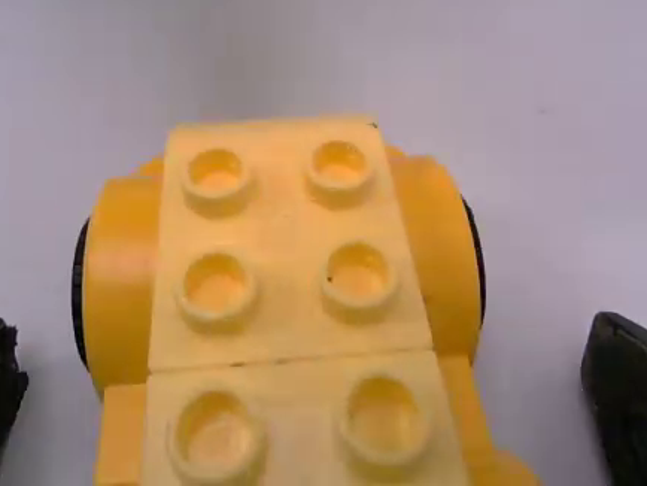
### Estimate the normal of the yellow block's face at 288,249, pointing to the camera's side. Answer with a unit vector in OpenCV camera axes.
[0.07, -0.51, -0.86]

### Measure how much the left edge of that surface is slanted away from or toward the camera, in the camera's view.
Toward by 1 degree.

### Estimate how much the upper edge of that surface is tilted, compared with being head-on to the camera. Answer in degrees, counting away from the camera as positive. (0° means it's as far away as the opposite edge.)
30

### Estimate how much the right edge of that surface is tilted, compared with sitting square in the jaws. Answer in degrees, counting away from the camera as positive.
3

